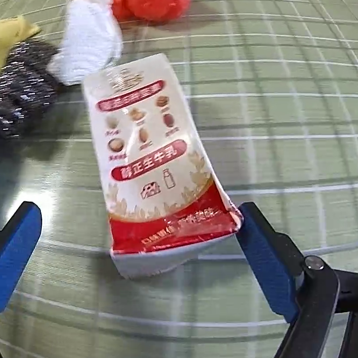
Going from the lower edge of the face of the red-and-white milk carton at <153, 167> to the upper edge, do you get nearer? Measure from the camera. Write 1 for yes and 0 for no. 0
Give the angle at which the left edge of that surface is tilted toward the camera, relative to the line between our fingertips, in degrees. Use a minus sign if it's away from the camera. -11
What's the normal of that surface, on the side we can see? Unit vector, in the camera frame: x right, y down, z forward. x=-0.04, y=-0.35, z=-0.94
